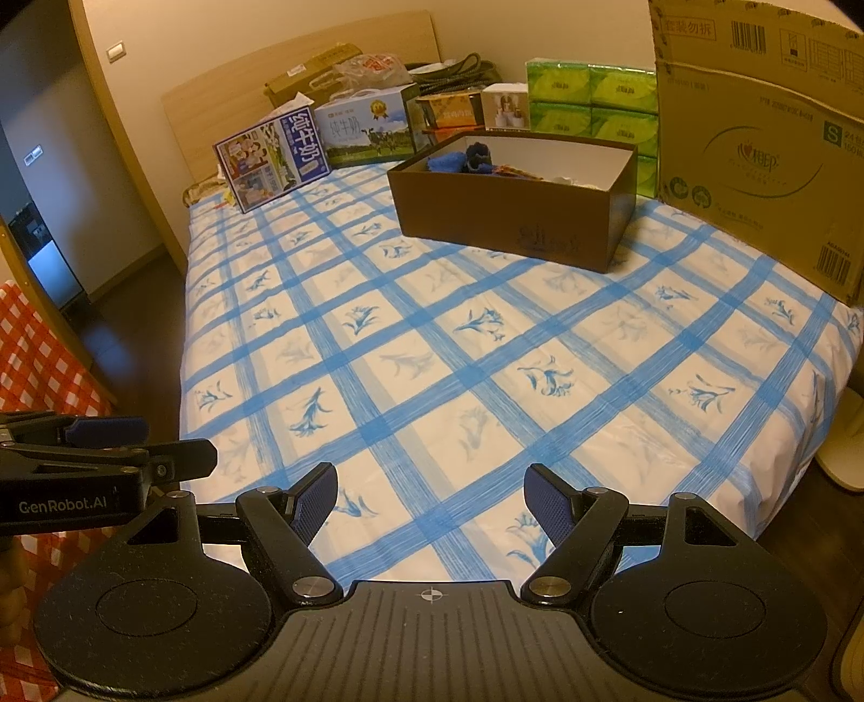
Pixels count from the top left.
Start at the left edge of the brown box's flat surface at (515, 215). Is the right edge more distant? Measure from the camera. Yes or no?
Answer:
No
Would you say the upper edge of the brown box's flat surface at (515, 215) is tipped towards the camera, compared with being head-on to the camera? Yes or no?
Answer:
Yes
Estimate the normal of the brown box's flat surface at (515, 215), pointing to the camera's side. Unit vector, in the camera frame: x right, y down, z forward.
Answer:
(-0.55, 0.65, -0.53)
